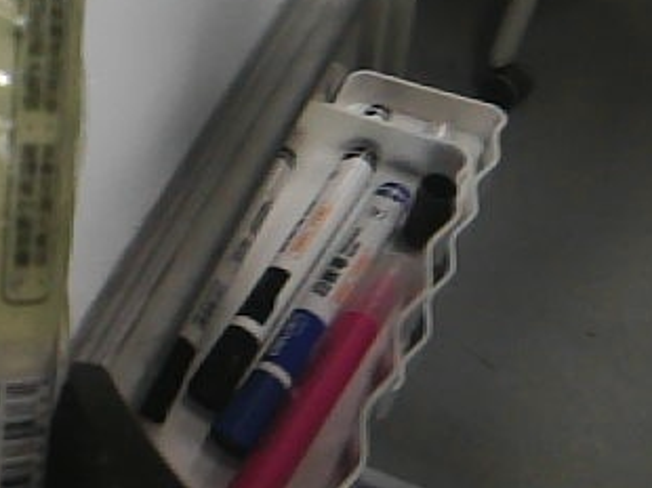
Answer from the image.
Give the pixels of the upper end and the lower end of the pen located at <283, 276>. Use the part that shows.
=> <371, 147> and <196, 403>
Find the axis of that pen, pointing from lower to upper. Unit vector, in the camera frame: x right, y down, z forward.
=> [0.42, -0.65, 0.63]
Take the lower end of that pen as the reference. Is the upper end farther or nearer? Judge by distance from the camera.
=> farther
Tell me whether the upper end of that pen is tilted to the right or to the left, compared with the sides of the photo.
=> right
